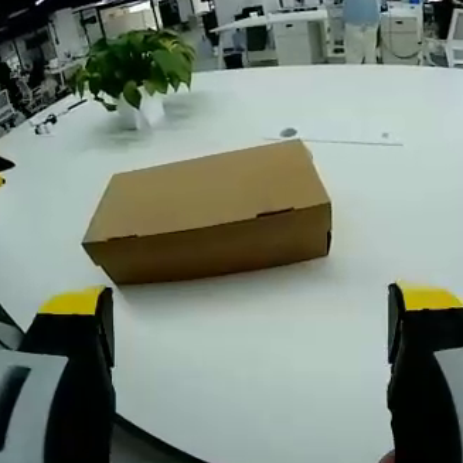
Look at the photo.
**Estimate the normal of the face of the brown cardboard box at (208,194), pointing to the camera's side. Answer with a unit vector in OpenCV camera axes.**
[-0.22, -0.69, -0.69]

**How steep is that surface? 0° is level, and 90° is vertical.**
0°.

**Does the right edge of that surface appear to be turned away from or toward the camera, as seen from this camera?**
Toward.

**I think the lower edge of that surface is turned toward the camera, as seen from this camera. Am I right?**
Yes.

